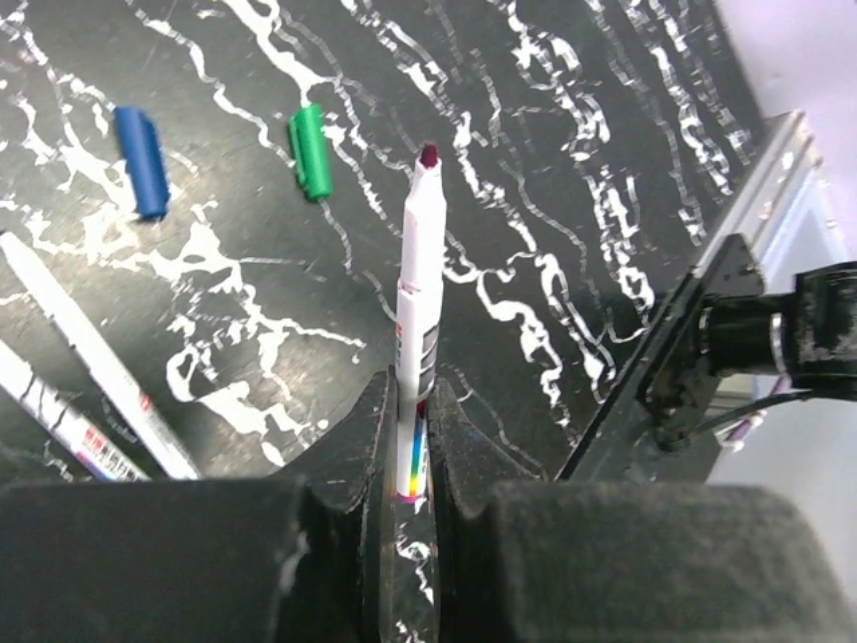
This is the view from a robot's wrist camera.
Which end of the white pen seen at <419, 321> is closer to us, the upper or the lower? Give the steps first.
Ends: upper <429, 145>; lower <408, 497>
Axis, lower to upper (right, down, forward): (0.06, -0.77, -0.63)
Result: Upper
